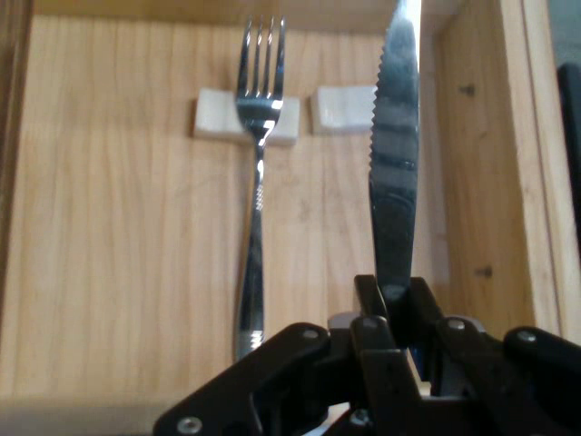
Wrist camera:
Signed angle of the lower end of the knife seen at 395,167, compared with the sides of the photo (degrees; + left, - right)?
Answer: 2
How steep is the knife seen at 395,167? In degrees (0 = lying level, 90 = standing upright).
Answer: 24°
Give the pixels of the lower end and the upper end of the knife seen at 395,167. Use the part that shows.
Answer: 389,324 and 402,0
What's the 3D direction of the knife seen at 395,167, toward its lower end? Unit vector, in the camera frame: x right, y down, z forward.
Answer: [-0.01, 0.99, 0.17]
